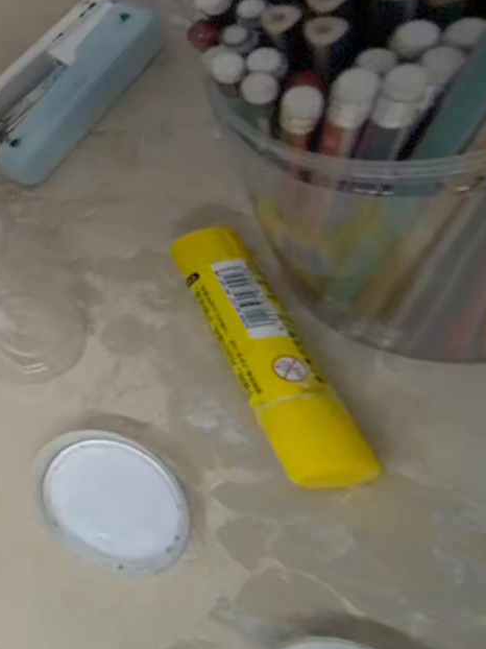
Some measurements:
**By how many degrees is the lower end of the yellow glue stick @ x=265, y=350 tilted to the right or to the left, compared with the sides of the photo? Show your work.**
Ends: lower x=341, y=487; upper x=199, y=230
Result: 29 degrees right

